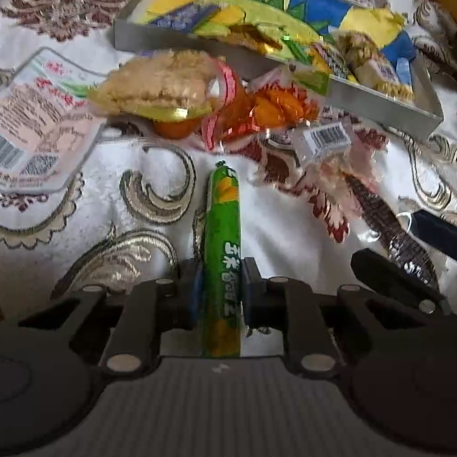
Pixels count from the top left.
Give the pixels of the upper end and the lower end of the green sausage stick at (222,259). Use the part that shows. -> (221,161) and (222,357)
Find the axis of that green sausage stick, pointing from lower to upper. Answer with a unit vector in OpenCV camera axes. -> x=-0.02, y=-0.82, z=0.57
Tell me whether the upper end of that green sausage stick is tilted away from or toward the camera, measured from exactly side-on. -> away from the camera
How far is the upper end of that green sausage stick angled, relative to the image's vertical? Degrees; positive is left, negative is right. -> 0
